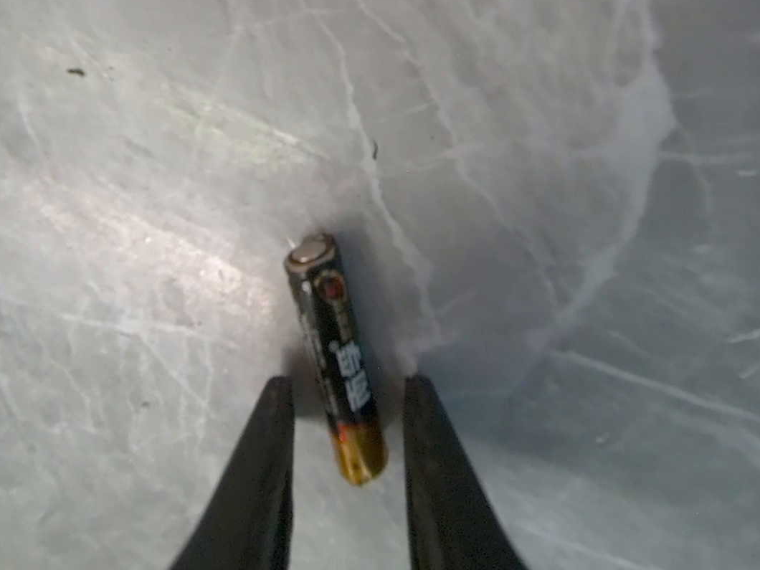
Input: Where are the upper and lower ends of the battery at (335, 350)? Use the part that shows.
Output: (308, 237) and (366, 482)
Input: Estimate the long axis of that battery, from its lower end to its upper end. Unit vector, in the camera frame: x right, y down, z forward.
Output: (-0.20, -0.86, -0.47)
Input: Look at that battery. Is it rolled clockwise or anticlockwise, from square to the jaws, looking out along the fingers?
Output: anticlockwise
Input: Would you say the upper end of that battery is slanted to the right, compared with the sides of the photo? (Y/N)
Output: N
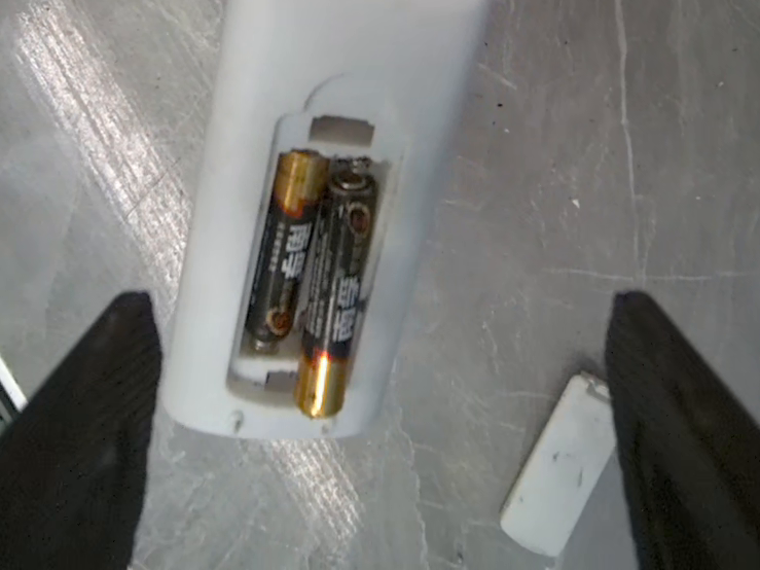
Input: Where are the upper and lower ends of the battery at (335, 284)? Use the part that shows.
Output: (353, 166) and (313, 418)
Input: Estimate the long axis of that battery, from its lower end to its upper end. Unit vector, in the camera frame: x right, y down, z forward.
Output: (0.16, -0.88, -0.45)
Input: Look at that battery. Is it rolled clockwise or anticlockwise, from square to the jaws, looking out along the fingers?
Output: clockwise
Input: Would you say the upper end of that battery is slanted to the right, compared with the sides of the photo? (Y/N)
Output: Y
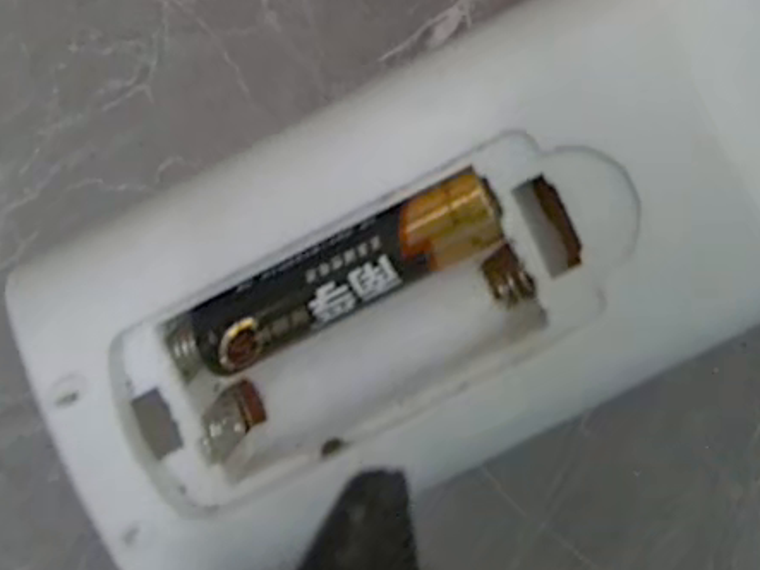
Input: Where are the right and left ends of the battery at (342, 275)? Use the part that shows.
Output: (495, 197) and (172, 360)
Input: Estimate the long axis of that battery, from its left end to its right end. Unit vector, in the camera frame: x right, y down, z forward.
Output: (0.84, -0.36, -0.40)
